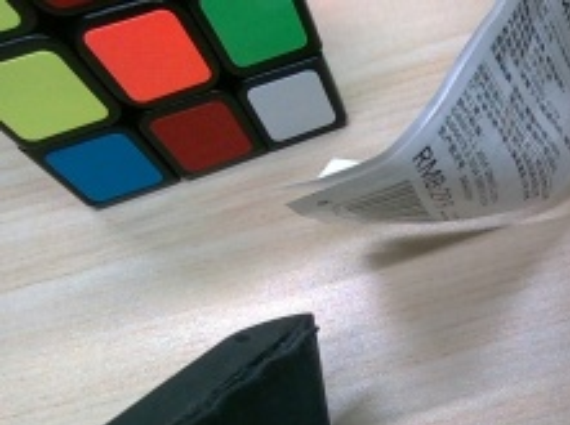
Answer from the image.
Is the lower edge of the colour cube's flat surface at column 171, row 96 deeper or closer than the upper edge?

Deeper.

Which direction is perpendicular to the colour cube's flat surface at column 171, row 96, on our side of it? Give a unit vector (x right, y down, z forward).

(0.21, 0.73, -0.66)

